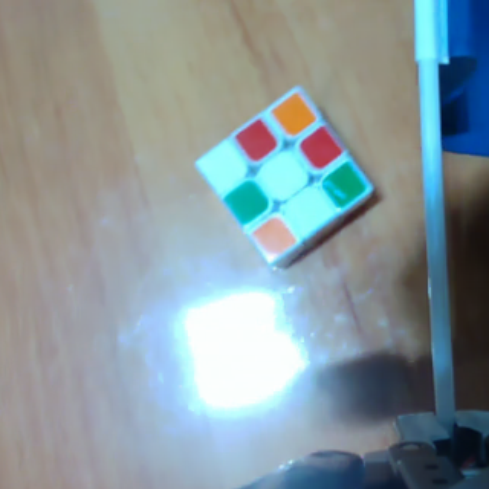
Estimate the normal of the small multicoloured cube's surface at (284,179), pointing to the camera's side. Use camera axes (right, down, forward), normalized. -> [-0.11, -0.04, -0.99]
